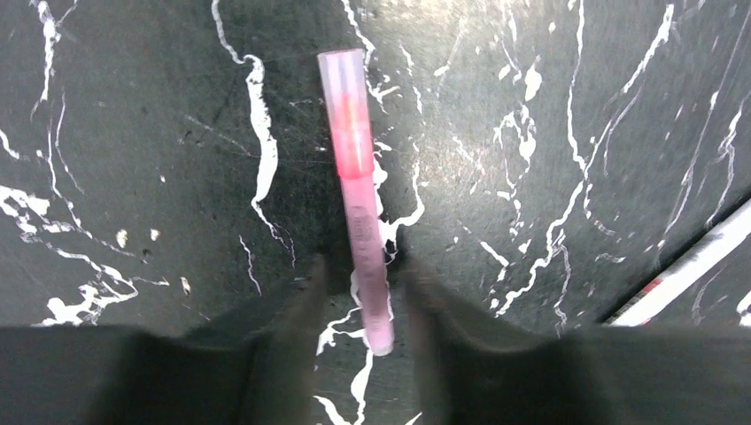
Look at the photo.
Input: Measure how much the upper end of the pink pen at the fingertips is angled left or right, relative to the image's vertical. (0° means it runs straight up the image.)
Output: 8° left
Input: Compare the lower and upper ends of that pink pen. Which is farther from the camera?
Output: lower
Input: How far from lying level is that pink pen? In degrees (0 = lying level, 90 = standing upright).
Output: 1°
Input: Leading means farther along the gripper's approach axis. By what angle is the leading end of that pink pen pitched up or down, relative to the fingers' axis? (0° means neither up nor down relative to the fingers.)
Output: 66° up
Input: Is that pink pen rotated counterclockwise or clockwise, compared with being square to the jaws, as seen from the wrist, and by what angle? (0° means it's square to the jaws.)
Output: 8° counterclockwise
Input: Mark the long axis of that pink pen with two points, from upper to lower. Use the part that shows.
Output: (339, 51) and (381, 355)
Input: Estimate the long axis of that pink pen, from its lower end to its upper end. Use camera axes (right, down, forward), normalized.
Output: x=-0.11, y=-0.89, z=-0.44
